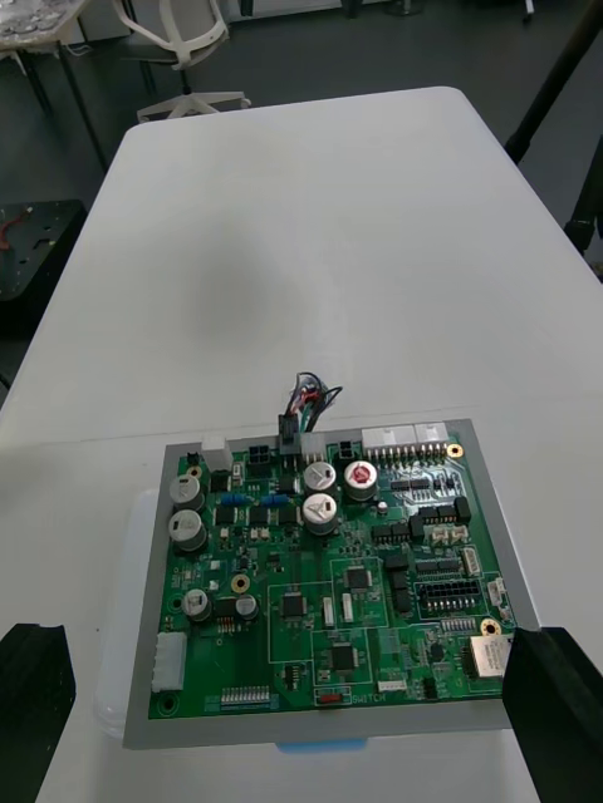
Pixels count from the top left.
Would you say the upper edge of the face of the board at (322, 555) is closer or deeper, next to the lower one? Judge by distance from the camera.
Deeper

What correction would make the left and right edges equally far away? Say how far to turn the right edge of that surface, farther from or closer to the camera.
Turn it farther from the camera by 4 deg

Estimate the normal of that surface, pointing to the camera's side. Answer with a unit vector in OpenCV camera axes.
x=-0.09, y=-0.63, z=-0.77

